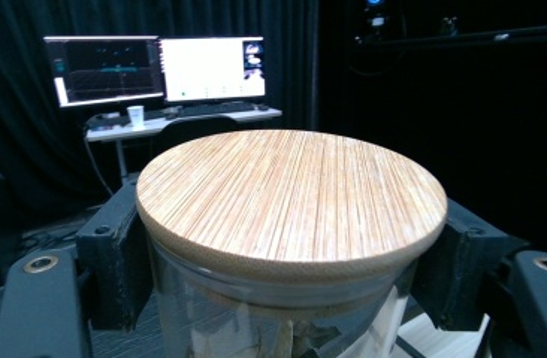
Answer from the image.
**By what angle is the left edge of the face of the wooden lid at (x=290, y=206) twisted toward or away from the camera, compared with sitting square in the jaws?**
1° toward

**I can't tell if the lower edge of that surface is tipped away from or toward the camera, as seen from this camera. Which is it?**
Toward

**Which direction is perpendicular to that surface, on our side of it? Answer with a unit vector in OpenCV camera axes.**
x=0.05, y=-0.89, z=-0.44

